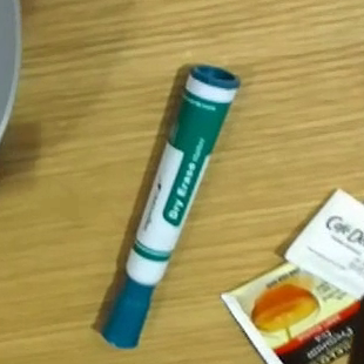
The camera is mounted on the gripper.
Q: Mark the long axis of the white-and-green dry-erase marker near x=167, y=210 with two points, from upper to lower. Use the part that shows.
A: x=219, y=68 and x=116, y=346
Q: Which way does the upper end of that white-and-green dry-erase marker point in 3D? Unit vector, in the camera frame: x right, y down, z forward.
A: (0.31, -0.87, -0.38)
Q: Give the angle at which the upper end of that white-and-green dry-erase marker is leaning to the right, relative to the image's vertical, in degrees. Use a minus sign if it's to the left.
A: 20
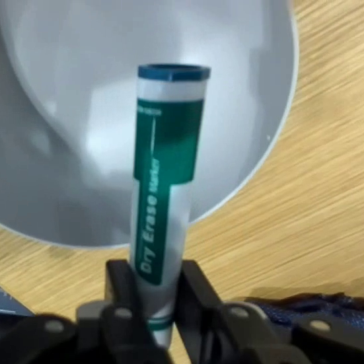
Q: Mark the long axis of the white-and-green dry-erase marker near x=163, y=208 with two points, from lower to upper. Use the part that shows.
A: x=153, y=345 and x=173, y=64
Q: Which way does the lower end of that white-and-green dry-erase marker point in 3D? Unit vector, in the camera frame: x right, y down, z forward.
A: (-0.07, 0.90, 0.43)
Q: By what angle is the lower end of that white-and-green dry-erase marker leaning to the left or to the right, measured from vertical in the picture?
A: left by 4°
